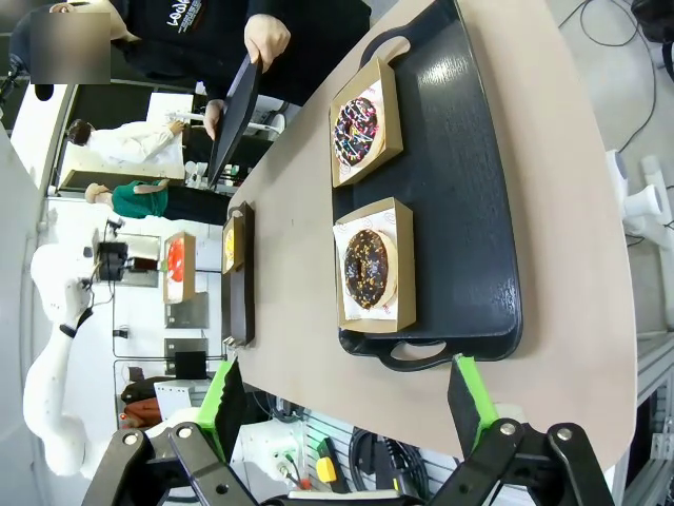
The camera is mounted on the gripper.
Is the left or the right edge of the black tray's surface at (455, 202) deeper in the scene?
The left edge
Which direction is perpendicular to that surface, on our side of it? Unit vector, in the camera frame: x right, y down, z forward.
[-0.87, -0.06, -0.50]
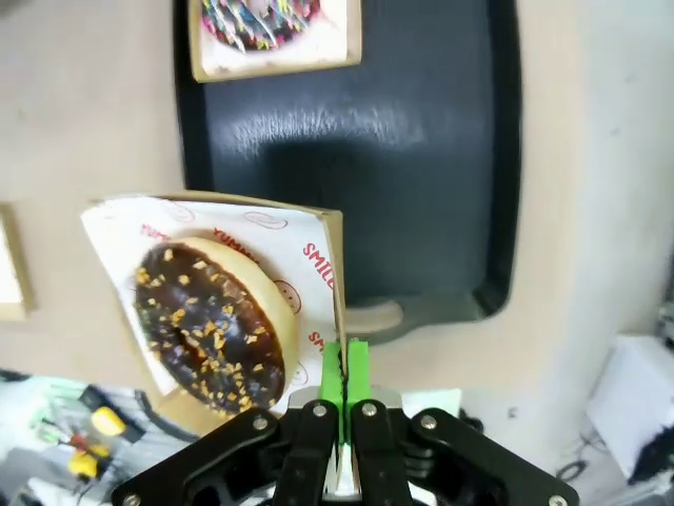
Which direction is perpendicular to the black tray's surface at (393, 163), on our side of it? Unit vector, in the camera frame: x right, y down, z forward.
[-0.01, 0.34, -0.94]
